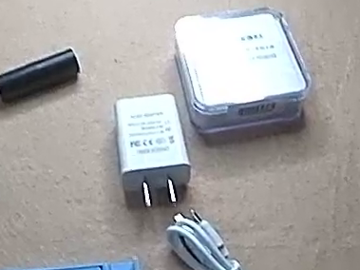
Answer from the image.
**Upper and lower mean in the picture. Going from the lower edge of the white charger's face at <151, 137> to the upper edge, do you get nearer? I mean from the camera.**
Nope

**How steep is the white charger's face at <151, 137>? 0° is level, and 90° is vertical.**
1 degree

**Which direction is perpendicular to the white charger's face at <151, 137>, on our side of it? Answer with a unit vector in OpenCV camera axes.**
[0.02, -0.56, -0.83]

